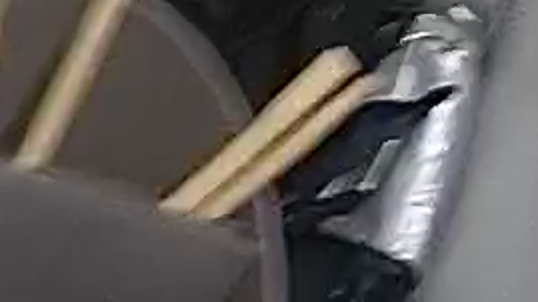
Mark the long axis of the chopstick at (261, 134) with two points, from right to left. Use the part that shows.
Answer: (351, 52) and (169, 215)
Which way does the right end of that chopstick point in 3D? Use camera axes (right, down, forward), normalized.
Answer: [0.78, -0.62, 0.08]
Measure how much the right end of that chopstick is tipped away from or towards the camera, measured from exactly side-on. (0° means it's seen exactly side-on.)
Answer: Away by 5°
